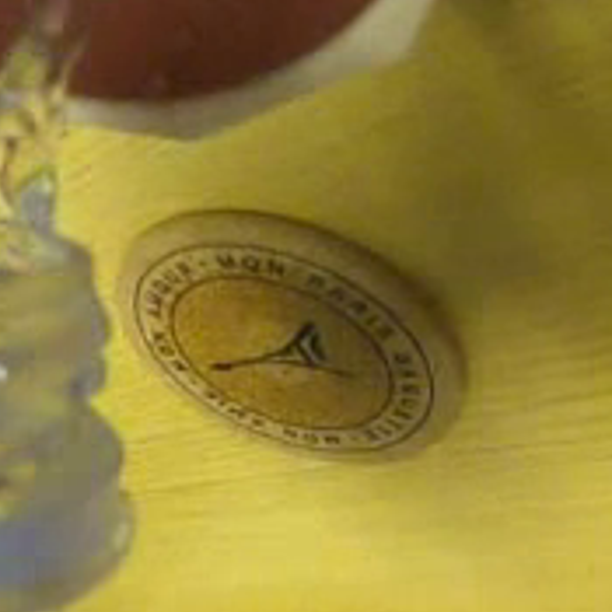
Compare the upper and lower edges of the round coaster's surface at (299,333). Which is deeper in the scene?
lower
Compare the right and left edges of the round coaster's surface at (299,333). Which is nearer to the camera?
right
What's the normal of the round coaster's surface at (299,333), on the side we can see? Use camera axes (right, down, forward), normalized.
[-0.37, 0.67, -0.64]
